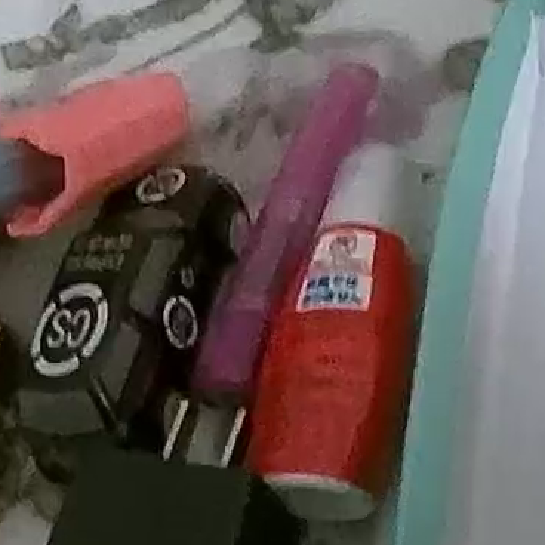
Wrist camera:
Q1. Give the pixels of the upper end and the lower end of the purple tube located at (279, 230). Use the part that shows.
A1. (363, 63) and (208, 403)

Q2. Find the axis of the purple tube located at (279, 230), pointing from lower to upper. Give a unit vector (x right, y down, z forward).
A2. (0.34, -0.81, 0.47)

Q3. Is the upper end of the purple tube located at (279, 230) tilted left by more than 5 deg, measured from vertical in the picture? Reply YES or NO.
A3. NO

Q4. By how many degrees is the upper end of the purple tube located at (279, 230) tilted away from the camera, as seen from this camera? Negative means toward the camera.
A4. 32

